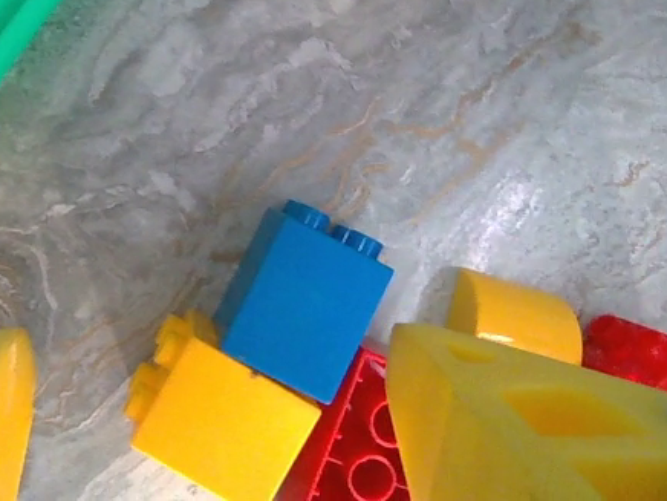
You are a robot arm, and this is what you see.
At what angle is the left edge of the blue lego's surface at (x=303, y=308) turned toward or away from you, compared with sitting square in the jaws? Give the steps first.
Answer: Normal (right, down, forward): (0.26, 0.13, -0.96)
Line between the fingertips: (0.98, -0.02, 0.20)
Result: toward me by 3°
